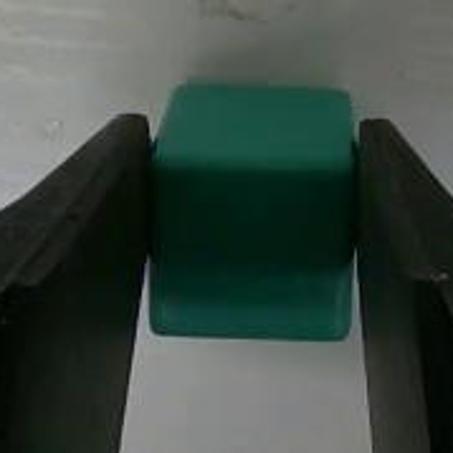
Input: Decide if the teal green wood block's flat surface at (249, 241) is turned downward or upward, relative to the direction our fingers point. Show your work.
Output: Normal (right, down, forward): [-0.07, 0.41, -0.91]
Fingers: [0.04, -0.88, 0.47]
Result: up
